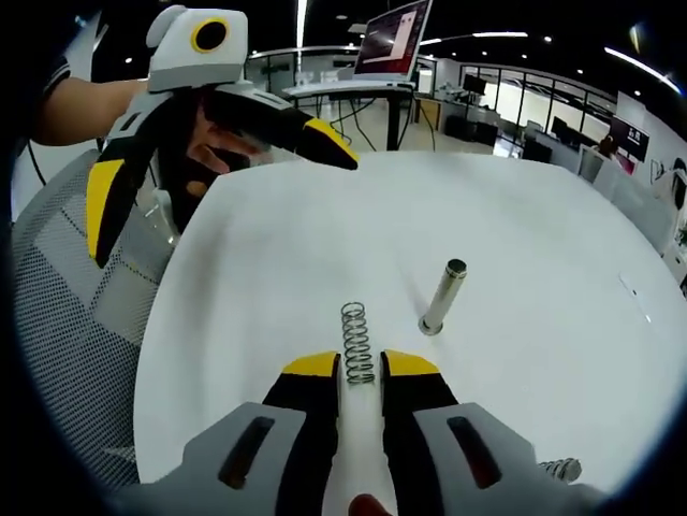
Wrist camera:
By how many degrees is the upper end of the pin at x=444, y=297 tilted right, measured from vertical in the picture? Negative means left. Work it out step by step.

Ends: upper x=461, y=260; lower x=424, y=334
Result: 27

